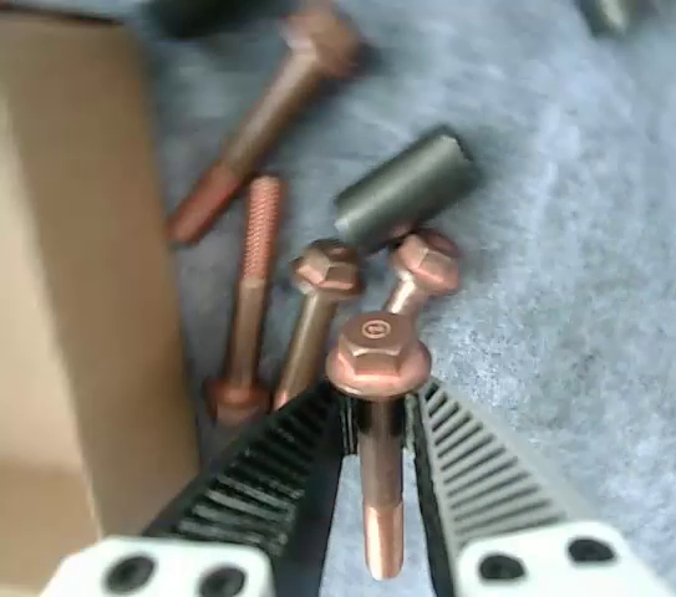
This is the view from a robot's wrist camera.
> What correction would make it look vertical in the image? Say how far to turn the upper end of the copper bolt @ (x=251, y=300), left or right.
turn it left by 9 degrees
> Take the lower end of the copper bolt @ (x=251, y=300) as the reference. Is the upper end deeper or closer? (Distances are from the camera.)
closer
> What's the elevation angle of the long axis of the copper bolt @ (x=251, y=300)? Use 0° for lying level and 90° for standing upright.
3 degrees
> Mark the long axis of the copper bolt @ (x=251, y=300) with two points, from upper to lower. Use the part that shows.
(x=270, y=177) and (x=230, y=426)
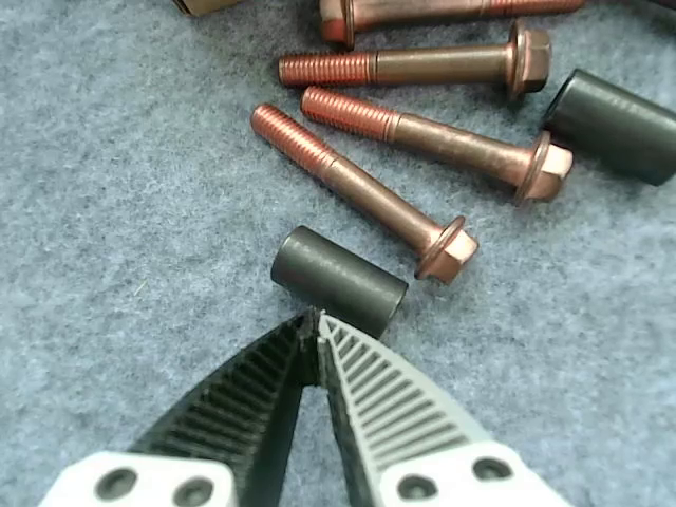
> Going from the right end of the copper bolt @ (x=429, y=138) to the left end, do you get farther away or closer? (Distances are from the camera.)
farther away
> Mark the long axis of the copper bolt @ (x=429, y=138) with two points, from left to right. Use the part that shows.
(x=302, y=99) and (x=565, y=179)
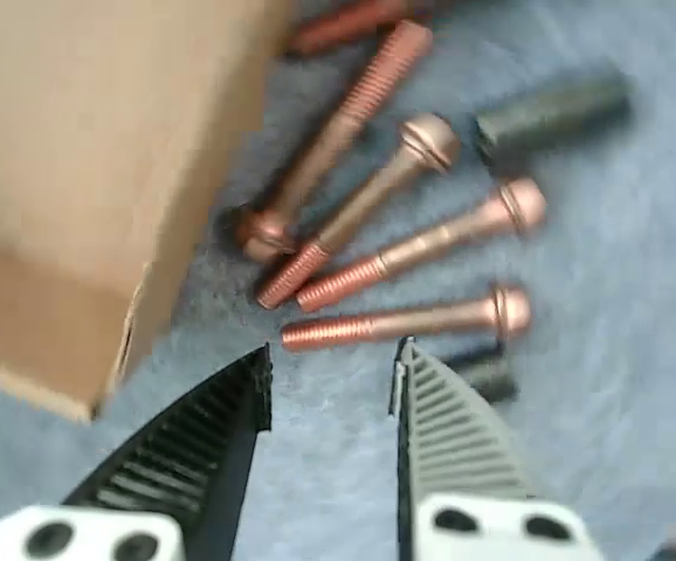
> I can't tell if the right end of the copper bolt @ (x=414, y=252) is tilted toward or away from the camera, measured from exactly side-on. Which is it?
toward
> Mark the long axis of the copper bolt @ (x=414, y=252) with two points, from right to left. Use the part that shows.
(x=542, y=193) and (x=299, y=305)
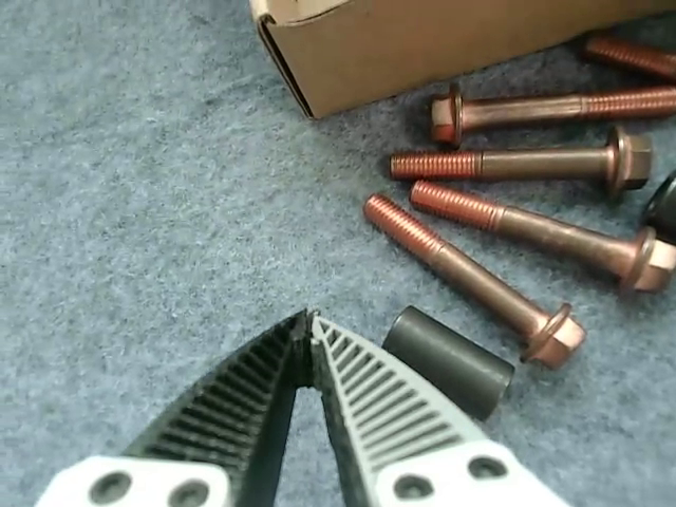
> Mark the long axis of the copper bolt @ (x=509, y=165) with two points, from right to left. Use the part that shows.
(x=650, y=162) and (x=390, y=168)
